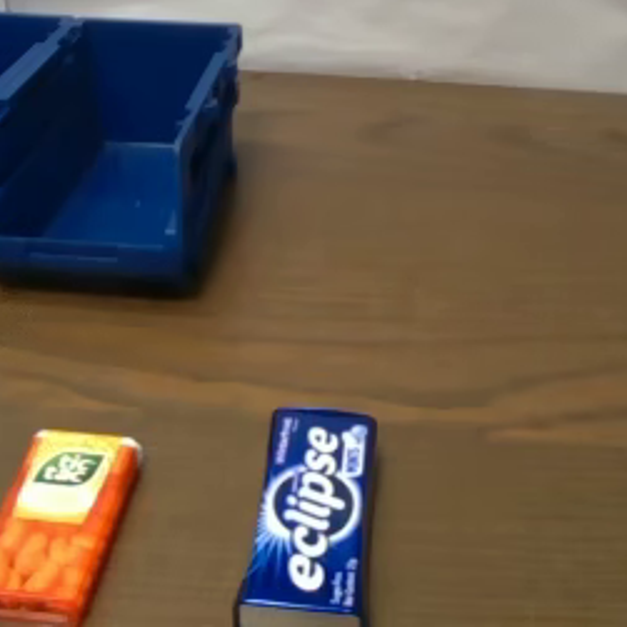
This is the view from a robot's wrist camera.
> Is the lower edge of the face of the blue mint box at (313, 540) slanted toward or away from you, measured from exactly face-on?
toward me
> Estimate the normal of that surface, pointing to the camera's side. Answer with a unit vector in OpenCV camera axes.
[0.13, -0.68, -0.73]
